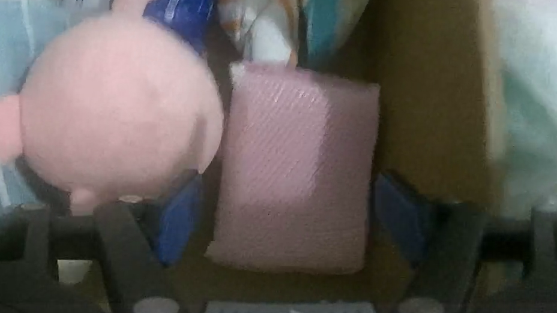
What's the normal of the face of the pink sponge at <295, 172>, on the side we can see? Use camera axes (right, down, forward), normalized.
[0.19, 0.01, -0.98]
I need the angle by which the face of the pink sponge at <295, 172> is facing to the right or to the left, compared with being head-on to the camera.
13 degrees to the right
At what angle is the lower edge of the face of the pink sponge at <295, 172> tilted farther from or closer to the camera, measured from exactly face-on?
3 degrees farther from the camera
